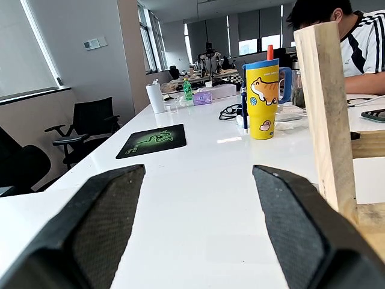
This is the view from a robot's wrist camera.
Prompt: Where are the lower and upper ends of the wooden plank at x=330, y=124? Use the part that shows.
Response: x=345, y=221 and x=312, y=23

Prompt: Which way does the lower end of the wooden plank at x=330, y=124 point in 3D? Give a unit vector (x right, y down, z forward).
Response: x=0.38, y=0.90, z=0.23

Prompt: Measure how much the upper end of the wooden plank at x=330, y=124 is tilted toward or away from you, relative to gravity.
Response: 1 degree toward

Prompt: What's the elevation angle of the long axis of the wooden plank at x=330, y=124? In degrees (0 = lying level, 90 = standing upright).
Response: 75 degrees

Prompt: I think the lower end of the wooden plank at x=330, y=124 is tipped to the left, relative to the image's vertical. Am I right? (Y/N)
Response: N

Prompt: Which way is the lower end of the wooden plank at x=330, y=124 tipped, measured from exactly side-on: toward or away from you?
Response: Away

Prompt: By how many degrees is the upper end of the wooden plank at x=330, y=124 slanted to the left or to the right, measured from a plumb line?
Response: 14 degrees left

